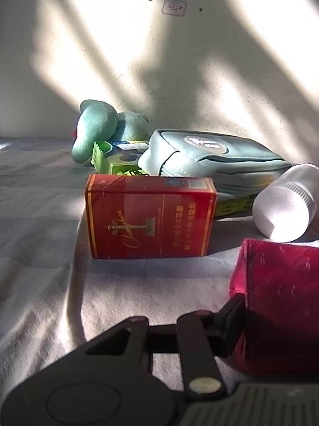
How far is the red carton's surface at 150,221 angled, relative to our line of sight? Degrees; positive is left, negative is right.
-3
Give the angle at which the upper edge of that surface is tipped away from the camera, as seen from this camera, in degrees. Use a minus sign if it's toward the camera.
-33
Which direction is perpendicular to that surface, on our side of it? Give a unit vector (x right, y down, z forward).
x=0.06, y=0.53, z=-0.85
